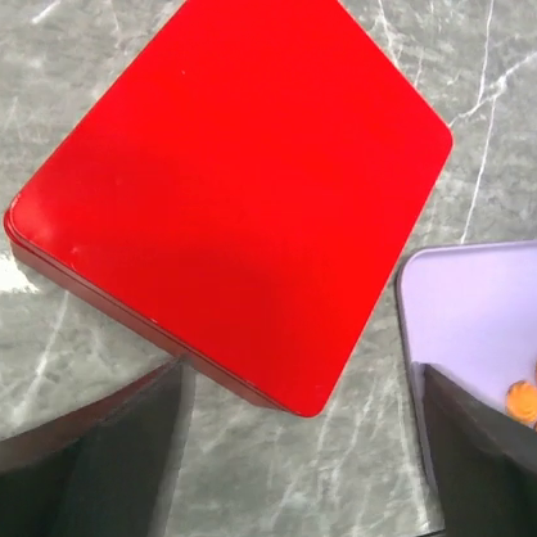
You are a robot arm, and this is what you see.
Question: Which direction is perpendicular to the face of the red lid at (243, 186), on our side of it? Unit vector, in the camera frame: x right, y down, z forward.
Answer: (0.42, -0.14, -0.90)

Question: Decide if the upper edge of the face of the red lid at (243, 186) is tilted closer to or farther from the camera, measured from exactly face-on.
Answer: Farther.

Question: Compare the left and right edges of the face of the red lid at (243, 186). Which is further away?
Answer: Right.

